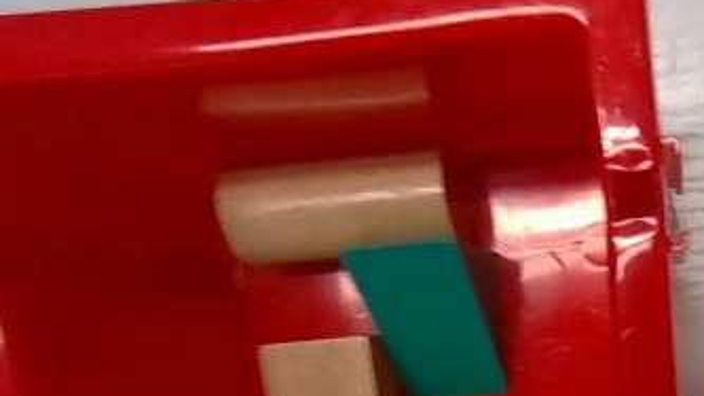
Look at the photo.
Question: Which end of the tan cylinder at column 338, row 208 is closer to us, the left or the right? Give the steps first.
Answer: Ends: right column 446, row 188; left column 222, row 231
Axis, left to right (right, down, forward): (0.91, -0.23, -0.34)
Result: right

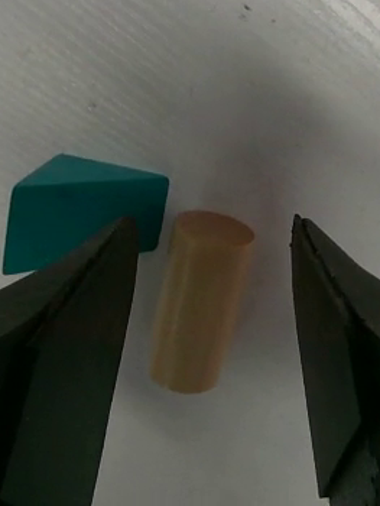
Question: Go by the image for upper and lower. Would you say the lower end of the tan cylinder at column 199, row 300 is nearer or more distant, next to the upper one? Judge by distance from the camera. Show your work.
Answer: Ends: lower column 180, row 392; upper column 217, row 213
Axis, upper to lower (right, down, forward): (-0.17, 0.89, 0.41)
Result: more distant

